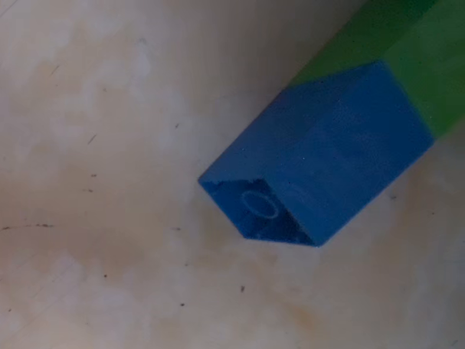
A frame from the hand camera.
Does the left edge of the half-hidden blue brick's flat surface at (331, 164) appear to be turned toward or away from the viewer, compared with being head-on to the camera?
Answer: toward the viewer
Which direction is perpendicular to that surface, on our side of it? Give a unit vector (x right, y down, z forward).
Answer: [0.58, 0.00, -0.81]
